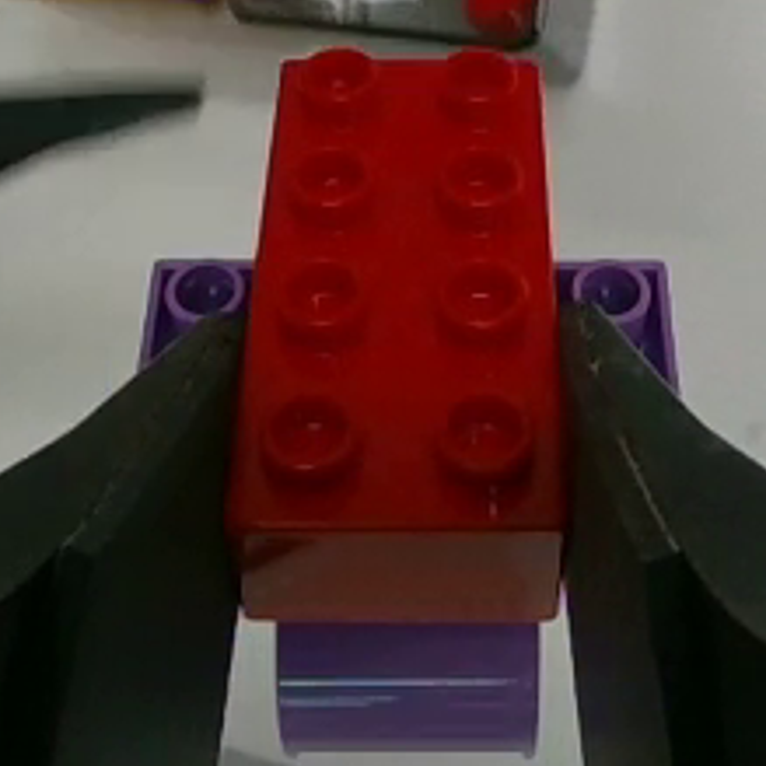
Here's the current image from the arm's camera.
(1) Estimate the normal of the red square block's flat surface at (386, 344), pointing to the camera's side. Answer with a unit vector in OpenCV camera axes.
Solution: x=-0.03, y=-0.54, z=-0.84
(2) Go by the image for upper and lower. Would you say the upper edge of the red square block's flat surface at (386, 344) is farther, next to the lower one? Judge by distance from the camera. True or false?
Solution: True
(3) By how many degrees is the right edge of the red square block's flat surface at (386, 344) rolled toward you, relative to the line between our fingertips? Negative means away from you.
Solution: -2
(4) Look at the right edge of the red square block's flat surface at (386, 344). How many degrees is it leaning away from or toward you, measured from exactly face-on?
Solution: Toward by 2°
